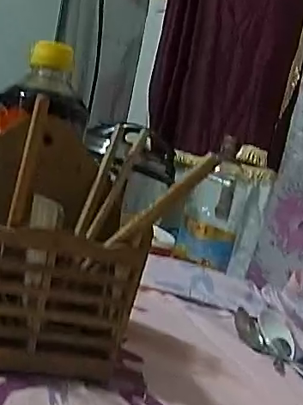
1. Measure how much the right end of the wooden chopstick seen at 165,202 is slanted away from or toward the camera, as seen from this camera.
Toward the camera by 3 degrees
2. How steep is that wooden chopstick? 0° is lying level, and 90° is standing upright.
59 degrees
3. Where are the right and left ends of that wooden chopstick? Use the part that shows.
220,156 and 109,250
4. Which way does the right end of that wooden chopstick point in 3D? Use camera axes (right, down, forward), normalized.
x=0.74, y=-0.66, z=-0.07
